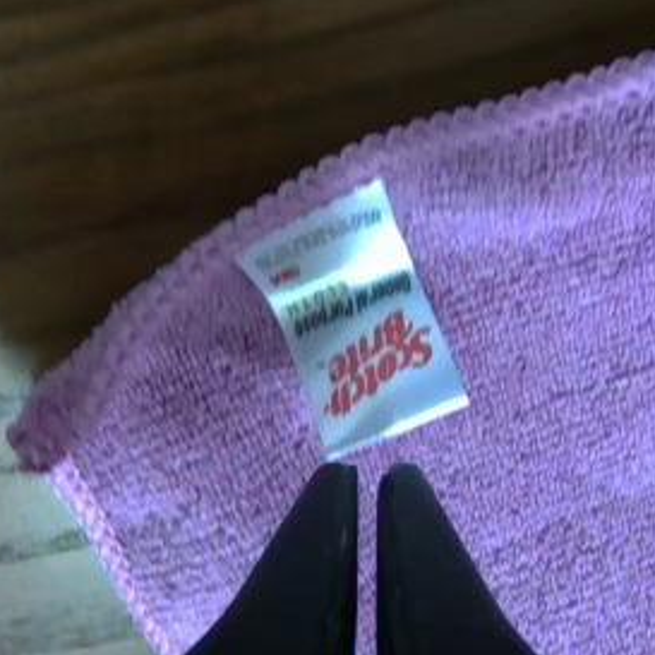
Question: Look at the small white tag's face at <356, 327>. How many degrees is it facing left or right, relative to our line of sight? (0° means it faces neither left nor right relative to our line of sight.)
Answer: right by 14 deg

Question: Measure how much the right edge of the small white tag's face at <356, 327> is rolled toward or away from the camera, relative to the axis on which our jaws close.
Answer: away by 13 deg

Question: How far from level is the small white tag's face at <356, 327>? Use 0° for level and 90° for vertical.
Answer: 4 deg

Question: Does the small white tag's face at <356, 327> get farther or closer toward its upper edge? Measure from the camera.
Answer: closer

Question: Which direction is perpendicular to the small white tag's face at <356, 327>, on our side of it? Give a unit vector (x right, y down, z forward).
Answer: [0.19, 0.35, -0.92]

